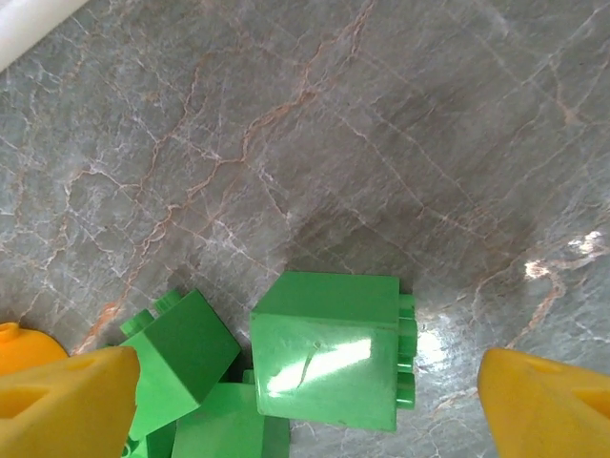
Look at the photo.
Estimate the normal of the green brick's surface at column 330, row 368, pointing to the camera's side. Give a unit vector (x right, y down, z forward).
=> [-0.26, 0.23, -0.94]
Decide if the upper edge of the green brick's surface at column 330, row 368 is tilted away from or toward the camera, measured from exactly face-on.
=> Toward
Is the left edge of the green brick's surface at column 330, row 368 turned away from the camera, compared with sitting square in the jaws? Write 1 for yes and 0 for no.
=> 1
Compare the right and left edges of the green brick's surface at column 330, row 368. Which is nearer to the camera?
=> Right
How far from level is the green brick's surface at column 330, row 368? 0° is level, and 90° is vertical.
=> 2 degrees
